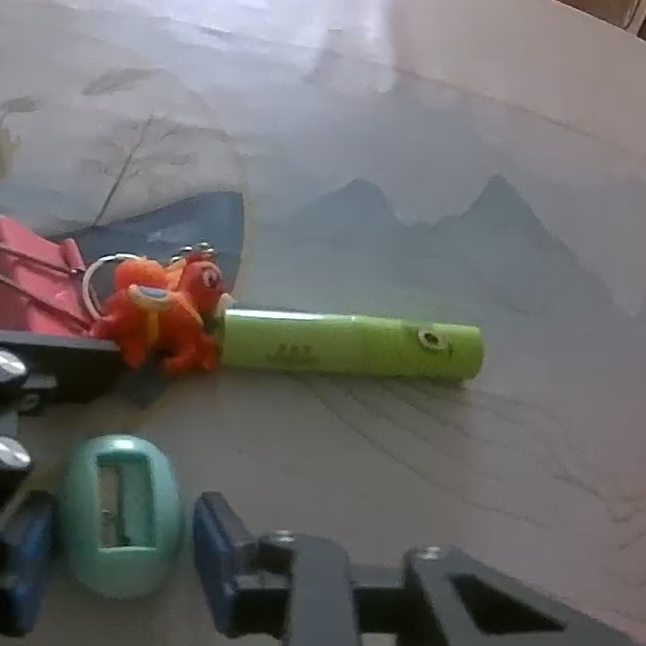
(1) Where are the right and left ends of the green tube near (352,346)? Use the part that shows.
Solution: (483,357) and (219,336)
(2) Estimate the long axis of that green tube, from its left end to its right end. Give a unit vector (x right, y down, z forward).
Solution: x=0.97, y=0.07, z=0.25
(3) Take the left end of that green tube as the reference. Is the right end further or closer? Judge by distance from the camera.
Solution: further
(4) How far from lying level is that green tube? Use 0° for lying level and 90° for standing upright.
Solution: 0 deg
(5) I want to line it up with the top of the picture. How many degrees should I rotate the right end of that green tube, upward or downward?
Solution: turn it 4 deg upward
